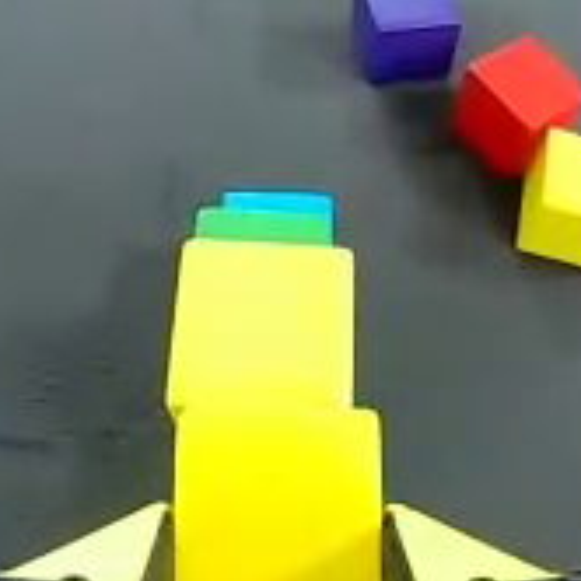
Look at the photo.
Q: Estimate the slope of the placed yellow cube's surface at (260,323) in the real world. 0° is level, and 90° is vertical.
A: 1°
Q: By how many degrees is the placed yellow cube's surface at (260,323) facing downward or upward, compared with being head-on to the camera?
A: up by 22°
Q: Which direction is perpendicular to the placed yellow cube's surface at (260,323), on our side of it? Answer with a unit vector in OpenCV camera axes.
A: (0.03, -0.41, -0.91)
